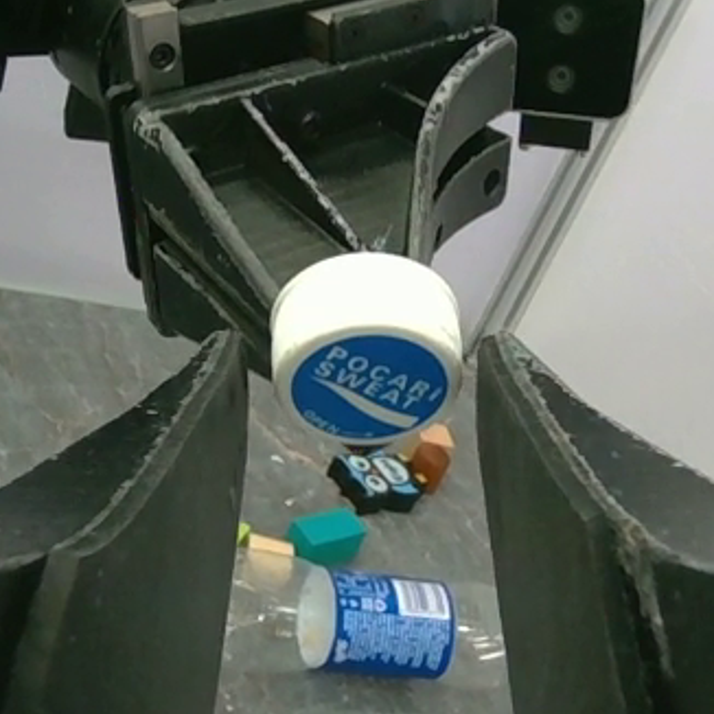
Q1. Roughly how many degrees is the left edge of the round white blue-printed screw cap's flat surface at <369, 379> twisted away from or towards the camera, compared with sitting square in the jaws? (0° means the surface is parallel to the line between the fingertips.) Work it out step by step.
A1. Normal (right, down, forward): x=0.00, y=0.75, z=-0.67
Line between the fingertips: x=1.00, y=0.00, z=-0.02
Result: Towards the camera by 1 deg.

